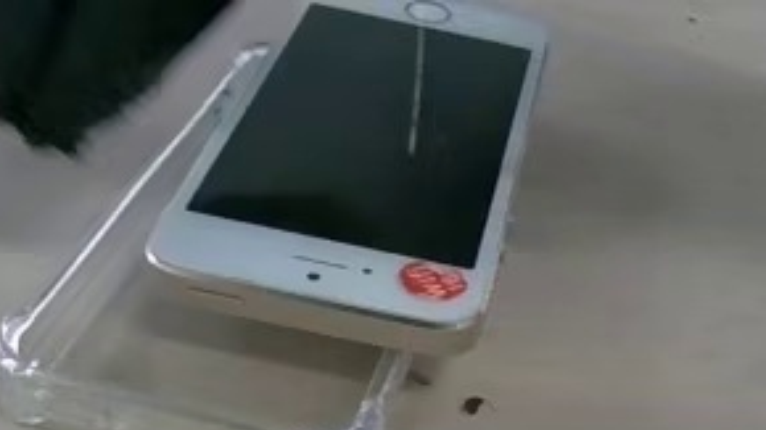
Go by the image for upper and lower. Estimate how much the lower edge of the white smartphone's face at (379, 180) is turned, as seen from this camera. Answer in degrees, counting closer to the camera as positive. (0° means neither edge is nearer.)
61
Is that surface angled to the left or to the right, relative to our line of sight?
Right.
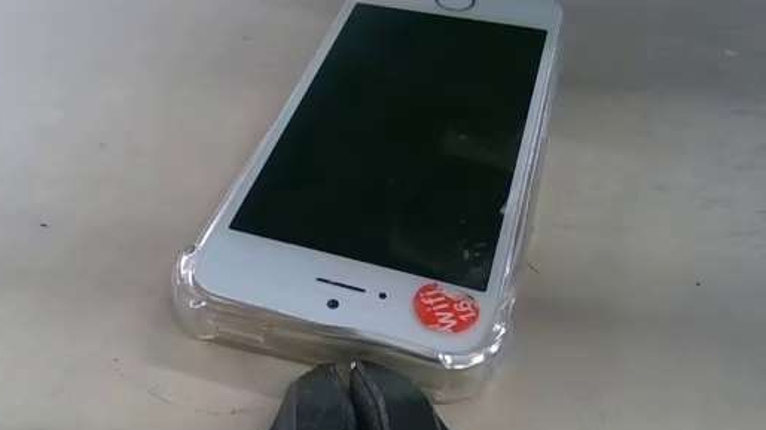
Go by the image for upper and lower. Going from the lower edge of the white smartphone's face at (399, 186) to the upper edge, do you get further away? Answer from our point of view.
Yes.
